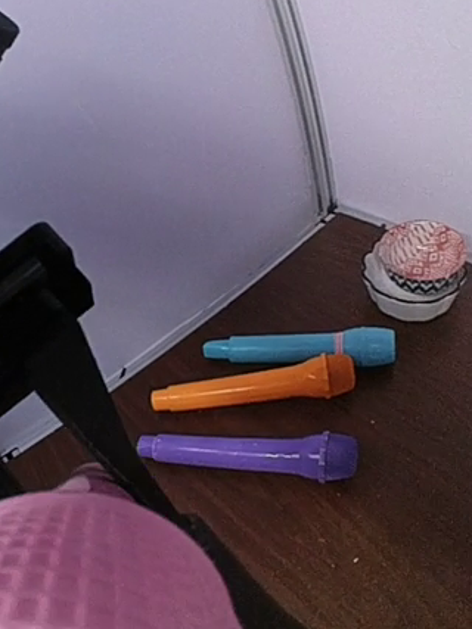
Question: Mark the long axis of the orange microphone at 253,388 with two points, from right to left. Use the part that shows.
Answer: 354,371 and 150,400

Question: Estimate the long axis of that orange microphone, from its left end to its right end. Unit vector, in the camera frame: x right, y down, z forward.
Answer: x=0.97, y=-0.17, z=-0.16

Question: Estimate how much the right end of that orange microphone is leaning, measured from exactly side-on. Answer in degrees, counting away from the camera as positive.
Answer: -9

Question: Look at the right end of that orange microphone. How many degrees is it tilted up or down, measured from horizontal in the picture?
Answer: 8 degrees up

